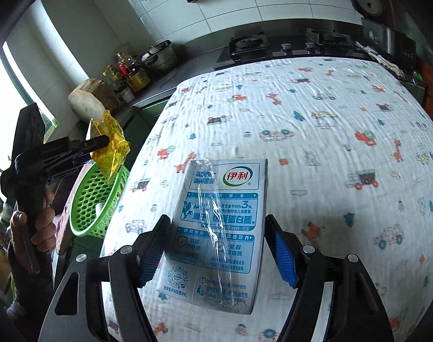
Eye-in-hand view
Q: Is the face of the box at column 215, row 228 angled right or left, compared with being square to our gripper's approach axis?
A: left
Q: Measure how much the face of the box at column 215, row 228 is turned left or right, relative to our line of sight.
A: 15 deg left
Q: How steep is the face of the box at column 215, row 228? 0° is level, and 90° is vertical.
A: 11 deg
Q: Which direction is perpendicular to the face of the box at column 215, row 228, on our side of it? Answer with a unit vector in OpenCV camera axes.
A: [-0.26, -0.45, -0.86]
